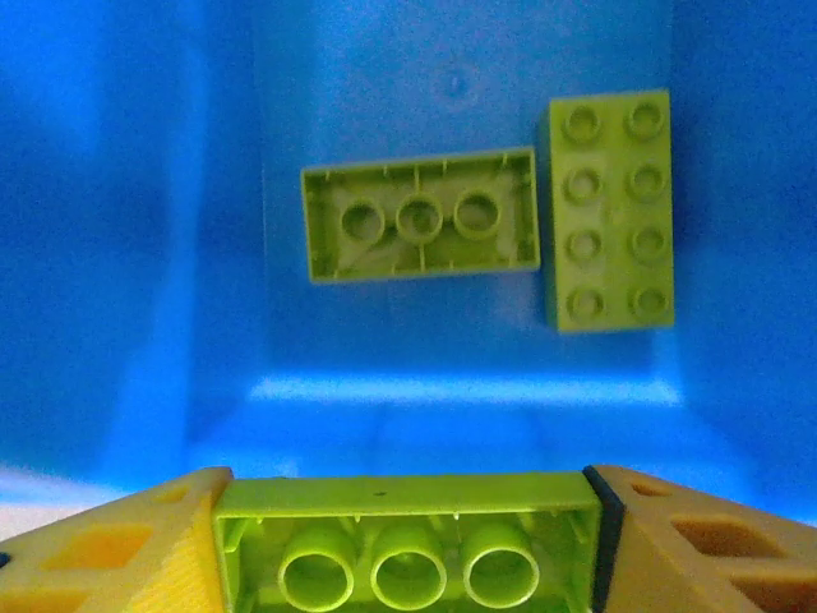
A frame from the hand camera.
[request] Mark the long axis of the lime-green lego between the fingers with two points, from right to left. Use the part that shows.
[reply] <606, 546> and <209, 543>
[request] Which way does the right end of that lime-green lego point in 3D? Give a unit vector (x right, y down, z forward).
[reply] (1.00, 0.01, 0.02)
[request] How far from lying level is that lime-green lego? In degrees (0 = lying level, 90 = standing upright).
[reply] 6 degrees
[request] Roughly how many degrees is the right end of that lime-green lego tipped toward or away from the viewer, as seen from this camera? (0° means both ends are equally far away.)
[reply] Away by 1 degree
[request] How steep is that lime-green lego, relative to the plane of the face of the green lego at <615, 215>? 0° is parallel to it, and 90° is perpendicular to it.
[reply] 5 degrees
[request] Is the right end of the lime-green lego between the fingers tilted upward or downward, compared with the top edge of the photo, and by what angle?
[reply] 0 degrees
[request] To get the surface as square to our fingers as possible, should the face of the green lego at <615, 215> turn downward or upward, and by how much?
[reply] Turn it down by 22 degrees
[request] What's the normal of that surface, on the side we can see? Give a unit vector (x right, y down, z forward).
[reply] (-0.08, 0.08, -0.99)
